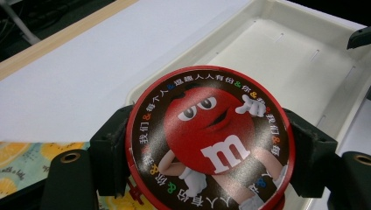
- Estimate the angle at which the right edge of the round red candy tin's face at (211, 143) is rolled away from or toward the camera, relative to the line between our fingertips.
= Away by 2 degrees.
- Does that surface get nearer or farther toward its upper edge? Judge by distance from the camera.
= Farther.
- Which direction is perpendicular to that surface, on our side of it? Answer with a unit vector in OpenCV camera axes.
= (0.04, -0.42, -0.91)
